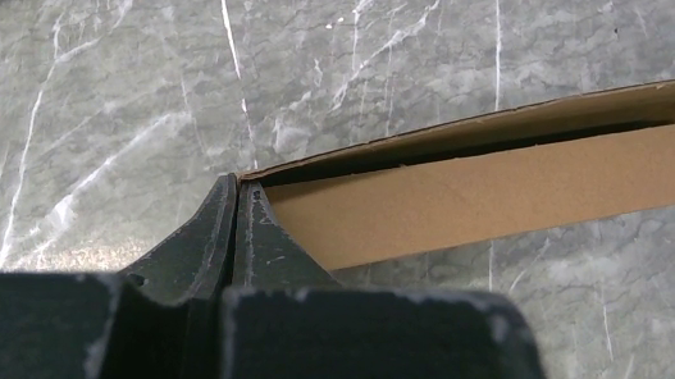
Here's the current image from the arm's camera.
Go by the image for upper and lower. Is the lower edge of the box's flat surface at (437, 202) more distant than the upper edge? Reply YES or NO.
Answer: NO
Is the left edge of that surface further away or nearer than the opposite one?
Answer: Nearer
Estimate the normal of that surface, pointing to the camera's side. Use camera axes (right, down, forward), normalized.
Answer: x=0.27, y=-0.16, z=-0.95
